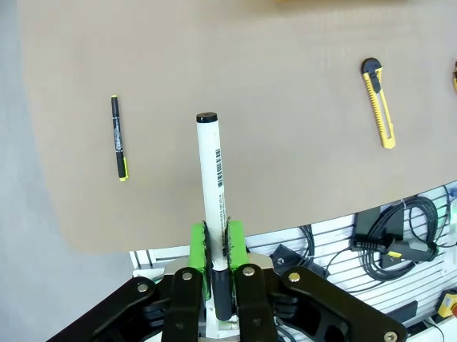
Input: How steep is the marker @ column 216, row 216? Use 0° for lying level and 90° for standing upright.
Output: 6 deg
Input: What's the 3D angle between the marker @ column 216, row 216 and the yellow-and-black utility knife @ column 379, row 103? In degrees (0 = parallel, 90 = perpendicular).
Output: 16 deg
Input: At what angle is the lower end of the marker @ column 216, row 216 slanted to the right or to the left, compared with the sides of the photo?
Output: 5 deg right
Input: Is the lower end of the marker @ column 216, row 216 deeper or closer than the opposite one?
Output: deeper
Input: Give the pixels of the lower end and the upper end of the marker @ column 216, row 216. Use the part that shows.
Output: column 225, row 320 and column 205, row 112
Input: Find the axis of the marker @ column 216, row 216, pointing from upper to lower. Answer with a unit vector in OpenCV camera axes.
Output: [0.08, 0.94, 0.33]
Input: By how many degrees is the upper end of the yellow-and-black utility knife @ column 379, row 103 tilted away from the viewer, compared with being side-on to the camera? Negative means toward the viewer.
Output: -13
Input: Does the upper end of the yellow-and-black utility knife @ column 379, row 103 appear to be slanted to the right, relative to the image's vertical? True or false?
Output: false
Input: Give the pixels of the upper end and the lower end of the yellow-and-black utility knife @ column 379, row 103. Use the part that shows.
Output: column 366, row 59 and column 389, row 148
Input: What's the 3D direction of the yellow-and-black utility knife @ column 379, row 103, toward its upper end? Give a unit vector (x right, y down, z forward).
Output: [-0.35, -0.89, -0.28]
